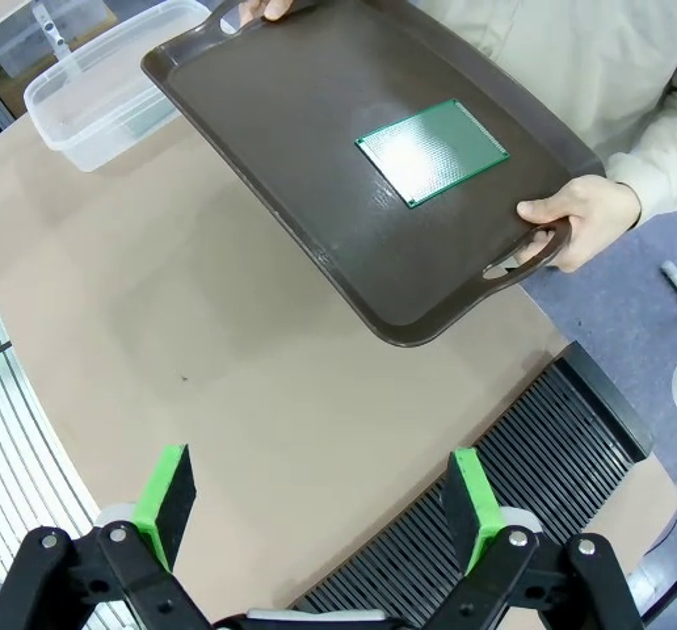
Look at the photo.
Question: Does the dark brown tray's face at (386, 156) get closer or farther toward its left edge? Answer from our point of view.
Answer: closer

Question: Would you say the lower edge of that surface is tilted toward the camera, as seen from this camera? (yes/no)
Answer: yes

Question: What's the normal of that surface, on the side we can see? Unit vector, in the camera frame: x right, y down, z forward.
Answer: (0.07, -0.29, -0.95)

